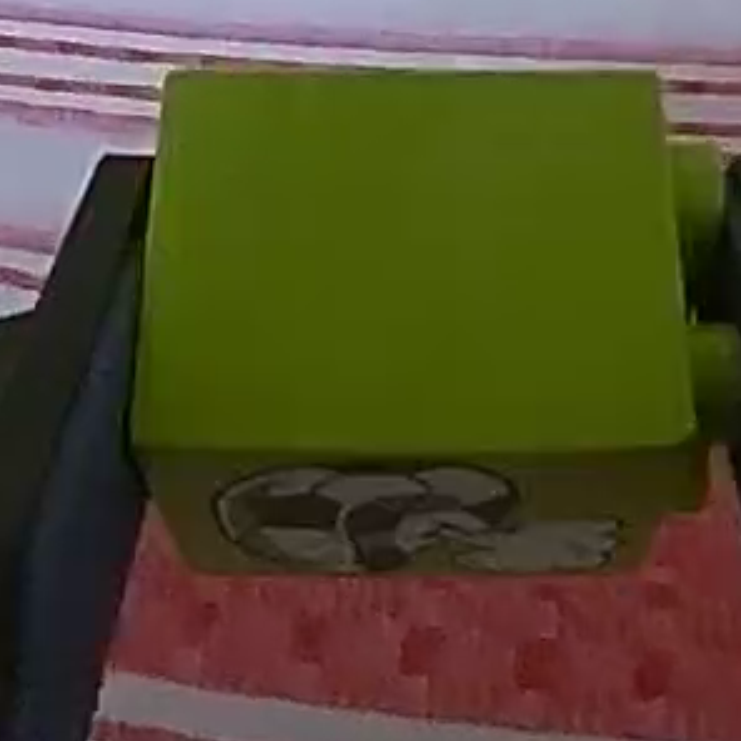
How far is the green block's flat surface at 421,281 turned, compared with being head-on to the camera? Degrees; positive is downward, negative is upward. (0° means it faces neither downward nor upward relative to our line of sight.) -23
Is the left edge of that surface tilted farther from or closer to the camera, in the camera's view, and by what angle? 0 deg.
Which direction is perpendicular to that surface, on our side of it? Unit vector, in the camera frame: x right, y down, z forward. (-0.03, -0.34, -0.94)
